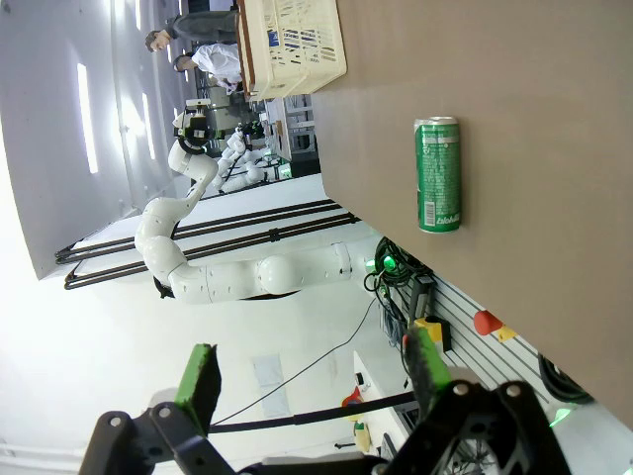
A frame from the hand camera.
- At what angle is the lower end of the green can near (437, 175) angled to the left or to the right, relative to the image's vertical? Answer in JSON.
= {"direction": "right", "degrees": 1}
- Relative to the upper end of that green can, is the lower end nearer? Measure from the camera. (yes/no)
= No.
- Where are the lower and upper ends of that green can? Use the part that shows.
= (437, 232) and (435, 117)
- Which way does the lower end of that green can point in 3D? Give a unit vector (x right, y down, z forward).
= [0.10, 0.93, 0.35]
